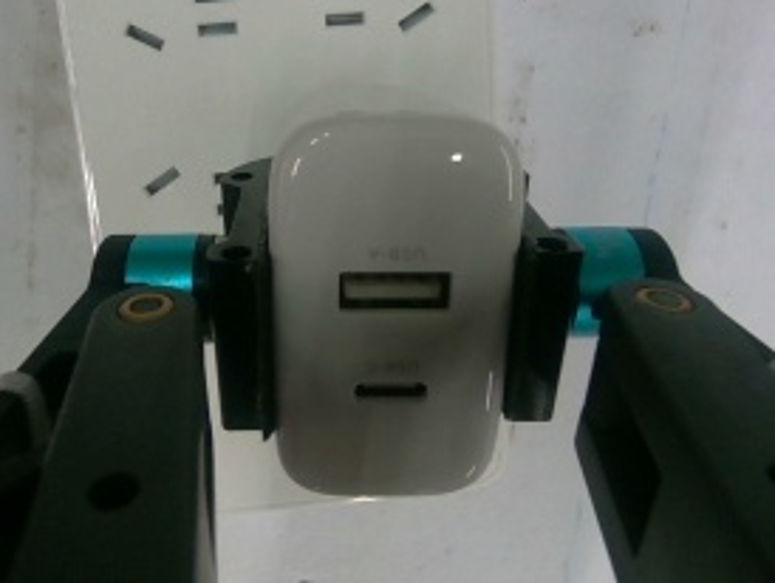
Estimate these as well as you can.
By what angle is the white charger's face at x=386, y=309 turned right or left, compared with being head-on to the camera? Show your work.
Normal (right, down, forward): [0.10, 0.34, -0.94]
Result: Right by 6°

